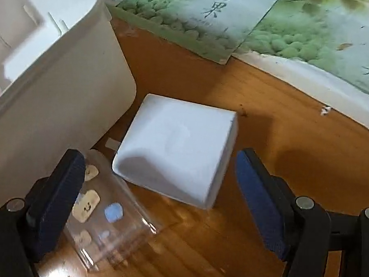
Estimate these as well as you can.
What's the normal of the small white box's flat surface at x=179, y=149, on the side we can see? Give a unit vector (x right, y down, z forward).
[-0.21, -0.38, -0.90]
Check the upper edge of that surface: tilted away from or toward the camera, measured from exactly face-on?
Away from the camera.
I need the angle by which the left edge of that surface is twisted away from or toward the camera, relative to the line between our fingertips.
17° away from the camera.
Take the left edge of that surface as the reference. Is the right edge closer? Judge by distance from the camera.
Yes.
